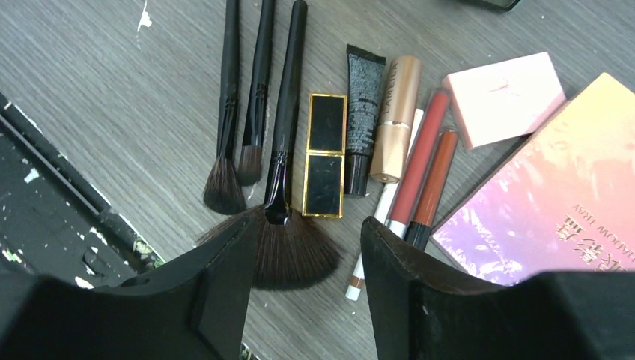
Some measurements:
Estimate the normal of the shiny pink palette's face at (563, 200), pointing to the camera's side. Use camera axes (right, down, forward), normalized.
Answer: x=-0.09, y=-0.16, z=-0.98
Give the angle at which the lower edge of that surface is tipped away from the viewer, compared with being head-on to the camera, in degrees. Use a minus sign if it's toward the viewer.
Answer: -7
